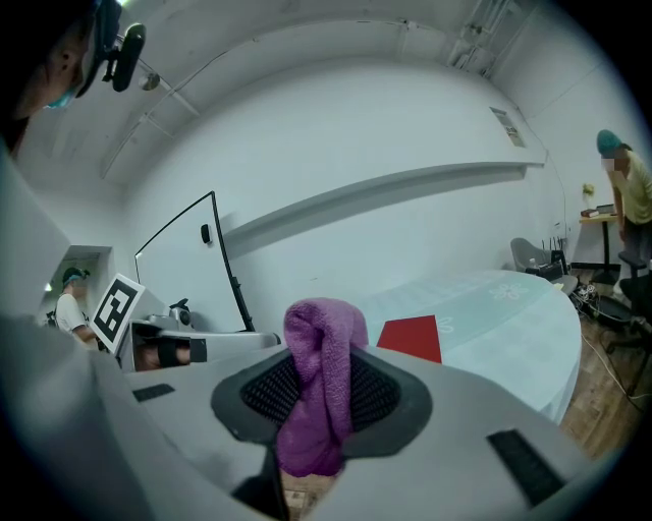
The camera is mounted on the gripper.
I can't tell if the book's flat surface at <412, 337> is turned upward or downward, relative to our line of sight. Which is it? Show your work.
Normal (right, down, forward): x=-0.32, y=-0.95, z=0.00
Result: up

